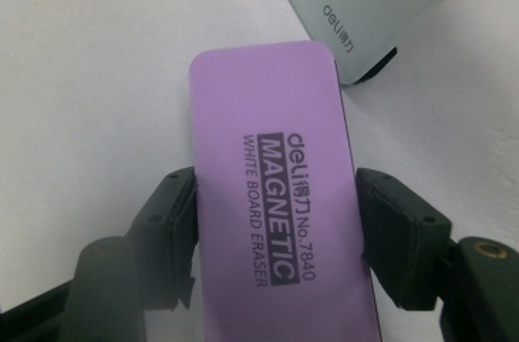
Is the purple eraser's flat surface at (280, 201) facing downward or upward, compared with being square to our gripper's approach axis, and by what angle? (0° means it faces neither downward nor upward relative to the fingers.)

28 degrees up.

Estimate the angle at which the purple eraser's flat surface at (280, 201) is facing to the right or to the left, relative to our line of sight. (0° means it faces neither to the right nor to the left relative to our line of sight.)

5 degrees right.

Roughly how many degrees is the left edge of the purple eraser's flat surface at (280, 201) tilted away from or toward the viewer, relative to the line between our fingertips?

2 degrees away.

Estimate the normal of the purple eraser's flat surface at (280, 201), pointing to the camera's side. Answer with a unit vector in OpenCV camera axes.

[0.01, -0.18, -0.98]

